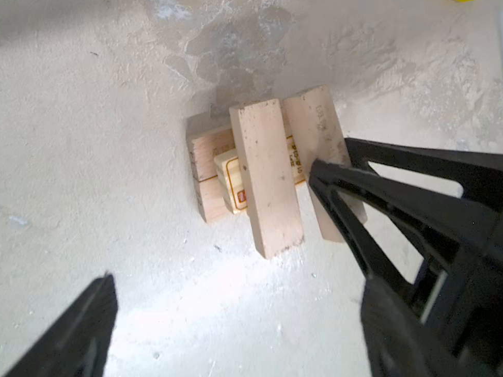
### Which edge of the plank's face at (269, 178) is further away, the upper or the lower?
Lower

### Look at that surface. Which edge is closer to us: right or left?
Left

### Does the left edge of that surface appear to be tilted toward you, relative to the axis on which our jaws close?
Yes

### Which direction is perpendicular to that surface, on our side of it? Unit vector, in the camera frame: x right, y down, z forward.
[0.40, 0.24, -0.89]

